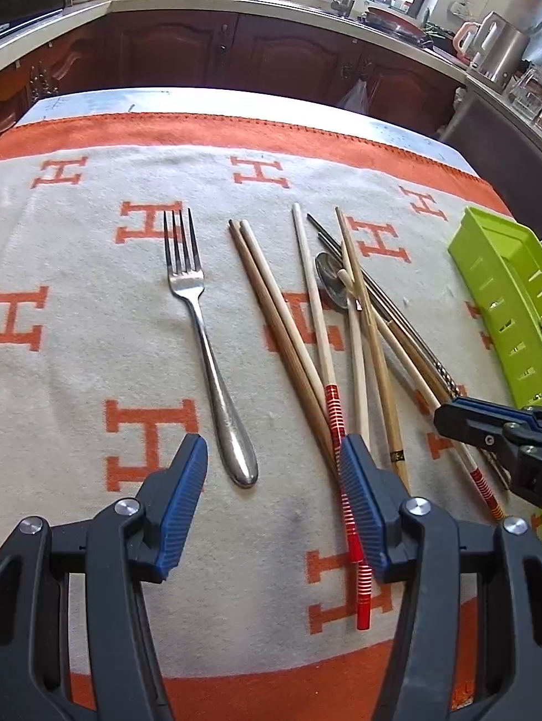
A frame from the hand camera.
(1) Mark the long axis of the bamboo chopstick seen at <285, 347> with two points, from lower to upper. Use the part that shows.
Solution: <339, 475> and <230, 220>
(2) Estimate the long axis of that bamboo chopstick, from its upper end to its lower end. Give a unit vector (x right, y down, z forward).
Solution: x=0.35, y=0.87, z=-0.34
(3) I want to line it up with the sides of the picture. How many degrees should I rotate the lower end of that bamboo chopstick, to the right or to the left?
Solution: turn it 23 degrees left
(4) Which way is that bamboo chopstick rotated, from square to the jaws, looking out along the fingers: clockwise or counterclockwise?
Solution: CCW
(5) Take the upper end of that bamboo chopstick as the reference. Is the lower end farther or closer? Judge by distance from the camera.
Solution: closer
